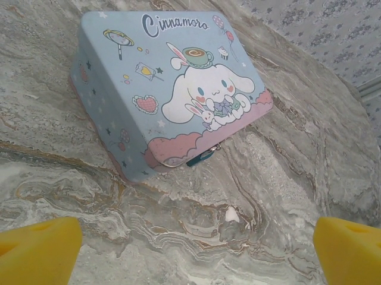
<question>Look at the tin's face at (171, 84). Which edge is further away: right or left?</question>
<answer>right</answer>
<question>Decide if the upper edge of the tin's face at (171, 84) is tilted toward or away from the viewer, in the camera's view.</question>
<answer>away</answer>
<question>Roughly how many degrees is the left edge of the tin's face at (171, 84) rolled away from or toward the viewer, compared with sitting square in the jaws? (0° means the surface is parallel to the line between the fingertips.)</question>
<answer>35 degrees toward</answer>
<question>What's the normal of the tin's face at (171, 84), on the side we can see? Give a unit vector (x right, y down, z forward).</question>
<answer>x=0.55, y=-0.33, z=-0.77</answer>
